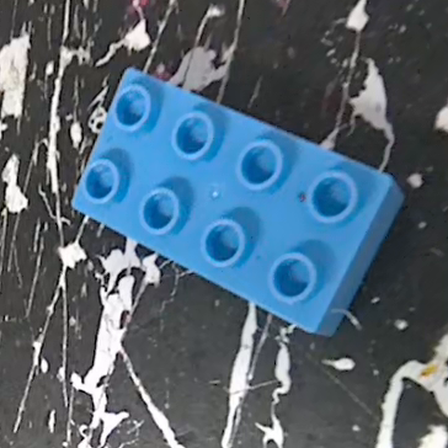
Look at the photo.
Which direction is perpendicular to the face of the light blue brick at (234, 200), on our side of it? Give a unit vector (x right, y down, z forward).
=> x=-0.32, y=-0.14, z=-0.94
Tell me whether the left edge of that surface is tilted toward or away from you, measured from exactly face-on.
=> away
